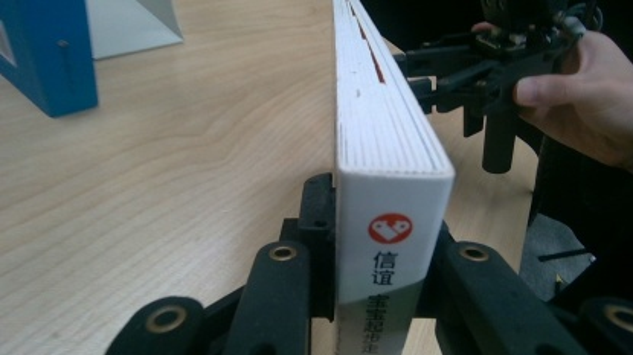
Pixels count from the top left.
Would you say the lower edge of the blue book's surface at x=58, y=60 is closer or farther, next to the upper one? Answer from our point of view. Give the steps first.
Normal (right, down, forward): [0.71, 0.67, -0.20]
Result: Farther
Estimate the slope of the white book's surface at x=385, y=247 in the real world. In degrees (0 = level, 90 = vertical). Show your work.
Normal (right, down, forward): [-0.03, 0.53, -0.84]
Up: [0.38, -0.61, -0.70]
Result: 75 deg
